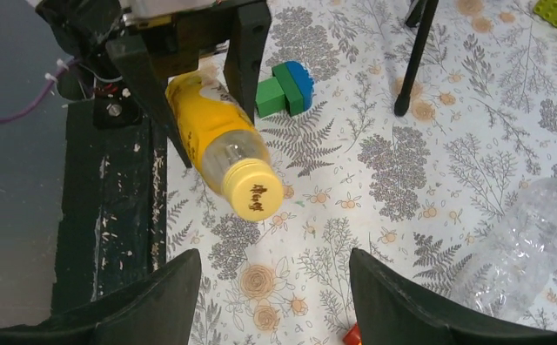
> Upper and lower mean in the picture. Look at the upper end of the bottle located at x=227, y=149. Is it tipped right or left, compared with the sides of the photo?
left
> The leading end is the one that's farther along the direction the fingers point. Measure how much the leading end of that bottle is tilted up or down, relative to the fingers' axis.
4 deg down
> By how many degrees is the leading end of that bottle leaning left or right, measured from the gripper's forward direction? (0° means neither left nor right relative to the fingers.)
25 deg left
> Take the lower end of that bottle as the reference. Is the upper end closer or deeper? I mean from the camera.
deeper
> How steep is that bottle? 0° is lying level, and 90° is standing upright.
20 deg
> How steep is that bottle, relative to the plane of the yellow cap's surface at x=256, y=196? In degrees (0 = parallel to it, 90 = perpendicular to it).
72 deg
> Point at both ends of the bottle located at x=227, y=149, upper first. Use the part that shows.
x=182, y=73 and x=267, y=218
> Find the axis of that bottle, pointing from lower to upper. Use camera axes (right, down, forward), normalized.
(-0.41, -0.57, 0.71)
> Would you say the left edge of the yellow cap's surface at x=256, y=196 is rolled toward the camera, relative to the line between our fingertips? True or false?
true
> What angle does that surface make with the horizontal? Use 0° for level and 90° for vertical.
52 deg
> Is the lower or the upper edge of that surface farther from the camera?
the lower edge
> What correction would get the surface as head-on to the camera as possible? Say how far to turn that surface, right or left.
turn it 16 deg left
